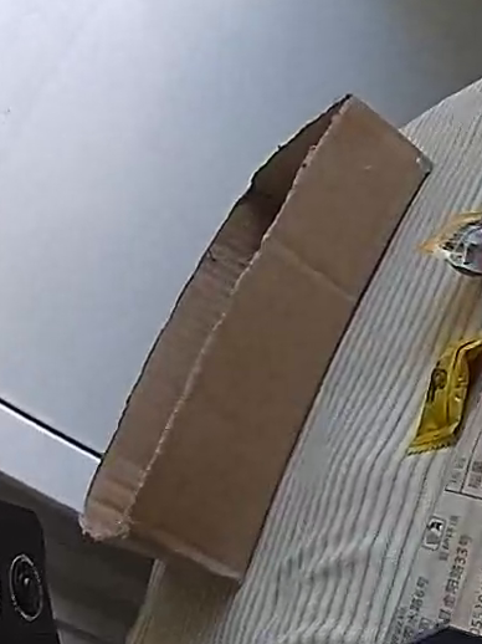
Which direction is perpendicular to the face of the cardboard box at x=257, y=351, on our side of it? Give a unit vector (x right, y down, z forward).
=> (0.42, -0.13, -0.90)
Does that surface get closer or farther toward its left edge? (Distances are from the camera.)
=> Closer
